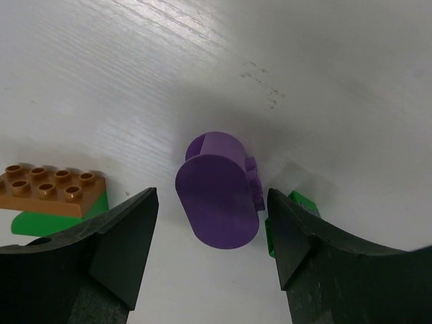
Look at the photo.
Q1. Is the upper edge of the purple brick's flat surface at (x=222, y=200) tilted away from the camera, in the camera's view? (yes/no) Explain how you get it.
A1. Normal (right, down, forward): (-0.05, 0.45, -0.89)
Result: No.

